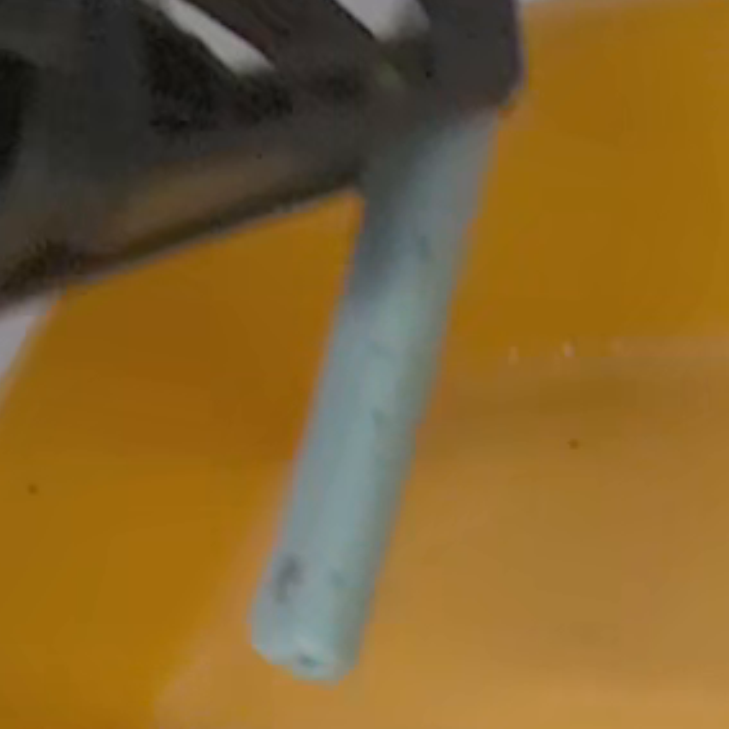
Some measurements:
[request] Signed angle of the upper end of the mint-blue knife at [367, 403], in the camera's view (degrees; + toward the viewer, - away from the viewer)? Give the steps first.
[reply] Ends: upper [452, 96]; lower [292, 676]
Axis, lower to upper (right, down, forward): (0.32, -0.94, 0.05)
Result: -2
